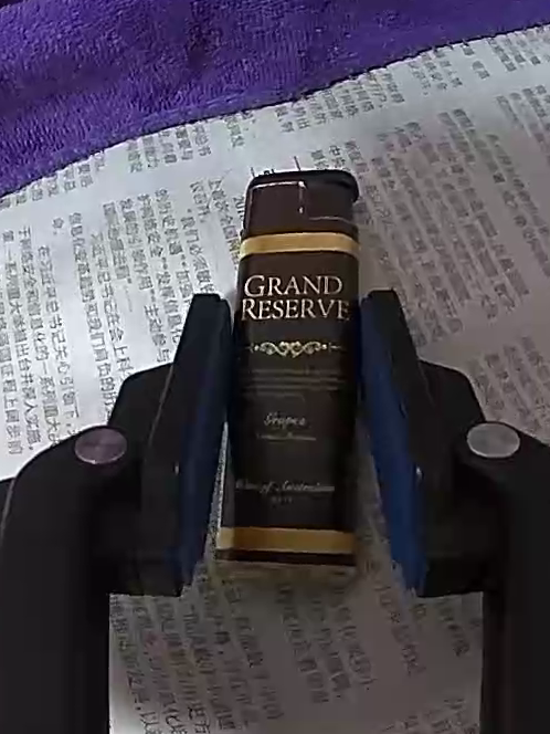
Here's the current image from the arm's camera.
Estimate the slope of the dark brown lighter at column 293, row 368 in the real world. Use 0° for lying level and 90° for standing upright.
5°

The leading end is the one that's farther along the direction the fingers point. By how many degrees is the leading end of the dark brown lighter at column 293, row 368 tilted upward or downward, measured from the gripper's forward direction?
upward by 41°

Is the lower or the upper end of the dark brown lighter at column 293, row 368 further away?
the upper end

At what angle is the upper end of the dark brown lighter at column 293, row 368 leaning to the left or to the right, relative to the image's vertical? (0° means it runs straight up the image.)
to the right by 4°

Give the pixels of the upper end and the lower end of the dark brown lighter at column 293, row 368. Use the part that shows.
column 305, row 169 and column 281, row 565

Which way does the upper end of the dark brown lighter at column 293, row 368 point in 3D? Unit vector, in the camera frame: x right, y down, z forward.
(0.07, -0.97, 0.25)

